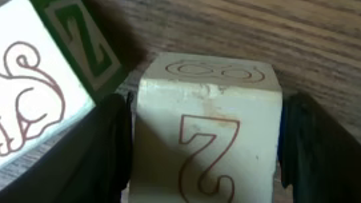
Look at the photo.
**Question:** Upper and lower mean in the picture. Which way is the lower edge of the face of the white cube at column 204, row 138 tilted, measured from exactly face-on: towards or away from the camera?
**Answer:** Away.

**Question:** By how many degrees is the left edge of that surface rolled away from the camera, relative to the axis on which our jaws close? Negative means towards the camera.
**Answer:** 1

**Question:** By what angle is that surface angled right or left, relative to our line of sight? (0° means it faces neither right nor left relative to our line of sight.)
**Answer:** Left by 2 degrees.

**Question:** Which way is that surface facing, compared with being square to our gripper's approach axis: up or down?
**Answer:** Up.

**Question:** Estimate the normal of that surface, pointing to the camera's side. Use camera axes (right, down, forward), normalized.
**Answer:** x=-0.08, y=0.35, z=-0.94

